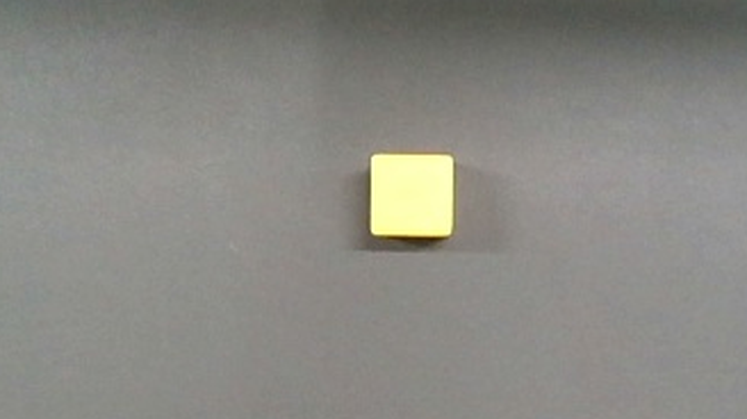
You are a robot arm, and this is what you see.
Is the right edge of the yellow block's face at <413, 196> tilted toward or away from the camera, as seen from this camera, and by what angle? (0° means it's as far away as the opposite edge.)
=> away by 3°
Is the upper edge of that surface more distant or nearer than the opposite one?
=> more distant
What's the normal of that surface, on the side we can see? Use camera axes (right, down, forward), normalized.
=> [0.00, -0.15, -0.99]
